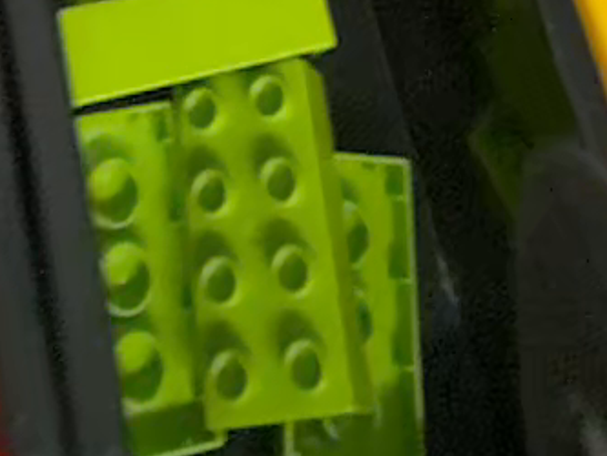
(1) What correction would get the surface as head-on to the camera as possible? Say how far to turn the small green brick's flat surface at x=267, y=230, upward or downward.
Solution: turn it 5 degrees downward
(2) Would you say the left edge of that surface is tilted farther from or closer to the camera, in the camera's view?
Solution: farther from the camera
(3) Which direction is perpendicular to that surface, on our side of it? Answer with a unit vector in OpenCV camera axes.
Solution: (-0.17, -0.08, -0.98)
